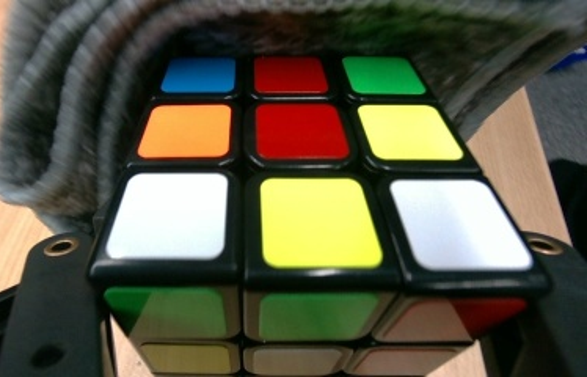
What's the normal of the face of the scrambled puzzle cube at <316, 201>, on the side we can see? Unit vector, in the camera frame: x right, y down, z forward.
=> [0.09, -0.60, -0.79]
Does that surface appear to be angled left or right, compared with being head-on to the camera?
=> Right.
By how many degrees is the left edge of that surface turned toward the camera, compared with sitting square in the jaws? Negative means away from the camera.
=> 0
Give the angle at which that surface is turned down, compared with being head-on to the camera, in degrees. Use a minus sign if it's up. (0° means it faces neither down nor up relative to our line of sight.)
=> -35
